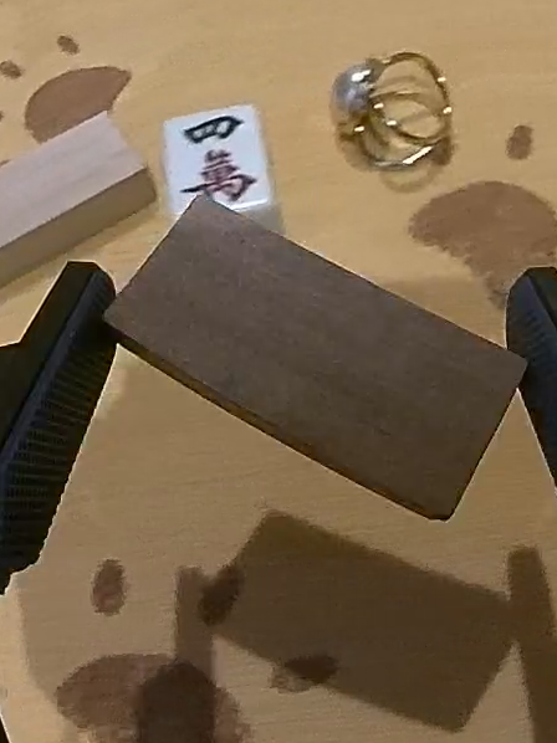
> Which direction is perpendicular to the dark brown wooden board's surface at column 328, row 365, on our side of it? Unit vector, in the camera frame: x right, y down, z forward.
[-0.06, -0.31, -0.95]
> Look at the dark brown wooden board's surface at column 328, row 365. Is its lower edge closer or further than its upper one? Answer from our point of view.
closer
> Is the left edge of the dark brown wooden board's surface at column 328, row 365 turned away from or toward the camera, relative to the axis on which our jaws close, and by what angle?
away by 3 degrees
